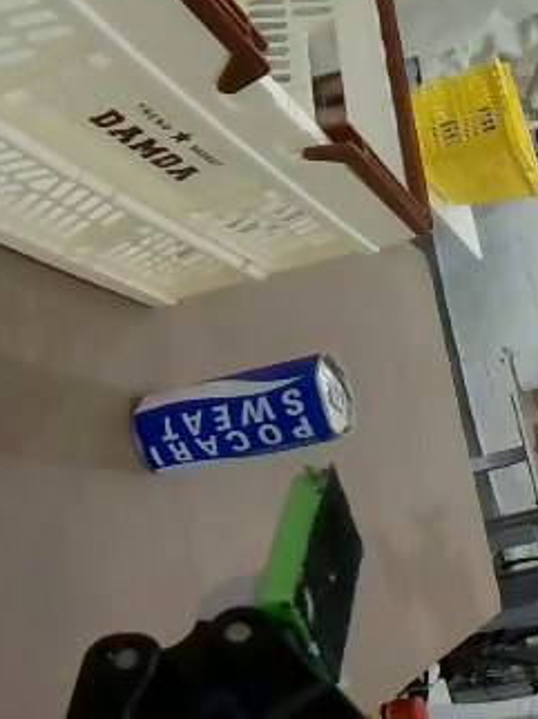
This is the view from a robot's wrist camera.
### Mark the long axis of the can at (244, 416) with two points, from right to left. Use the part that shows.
(351, 390) and (136, 440)

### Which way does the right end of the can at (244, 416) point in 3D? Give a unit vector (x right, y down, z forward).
[0.89, -0.23, -0.40]

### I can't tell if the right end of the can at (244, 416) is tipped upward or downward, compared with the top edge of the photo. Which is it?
up

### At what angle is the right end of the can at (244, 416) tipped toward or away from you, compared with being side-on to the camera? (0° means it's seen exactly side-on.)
27° toward

